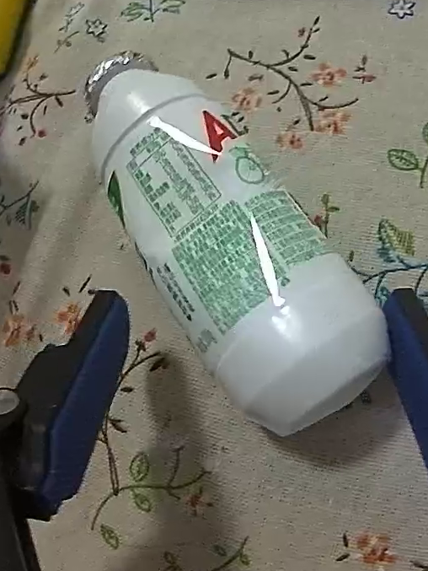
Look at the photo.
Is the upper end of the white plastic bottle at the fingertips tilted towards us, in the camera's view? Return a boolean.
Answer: false
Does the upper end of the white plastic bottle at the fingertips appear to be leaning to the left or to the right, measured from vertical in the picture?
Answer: left
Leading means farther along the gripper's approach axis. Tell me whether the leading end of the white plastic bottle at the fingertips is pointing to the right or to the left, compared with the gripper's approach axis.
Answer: left
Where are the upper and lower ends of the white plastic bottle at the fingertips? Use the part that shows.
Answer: (x=106, y=60) and (x=338, y=409)
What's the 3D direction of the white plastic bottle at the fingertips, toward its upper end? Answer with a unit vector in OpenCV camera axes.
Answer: [-0.50, -0.79, 0.36]
